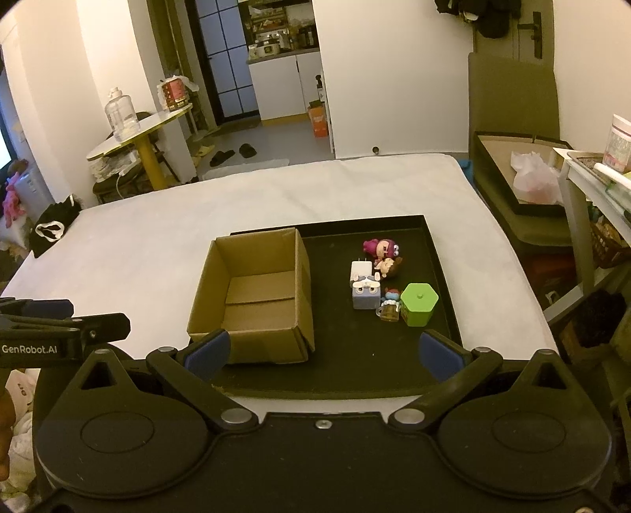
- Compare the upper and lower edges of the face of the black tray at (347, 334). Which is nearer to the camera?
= Lower.
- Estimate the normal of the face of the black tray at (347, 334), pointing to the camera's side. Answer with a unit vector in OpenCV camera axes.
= (-0.16, -0.72, -0.68)
